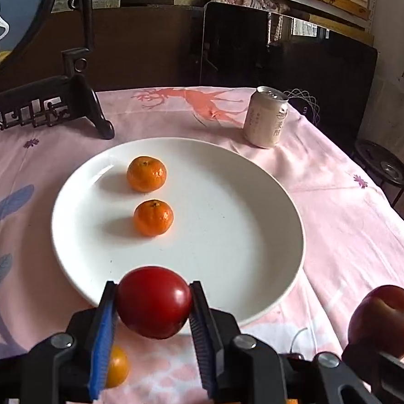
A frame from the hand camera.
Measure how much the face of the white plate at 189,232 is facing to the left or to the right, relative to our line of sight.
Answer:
11° to the right
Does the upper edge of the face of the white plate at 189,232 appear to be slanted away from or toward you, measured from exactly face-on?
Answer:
away from me
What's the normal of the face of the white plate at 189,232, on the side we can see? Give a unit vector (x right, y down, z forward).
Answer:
(0.18, -0.70, -0.69)
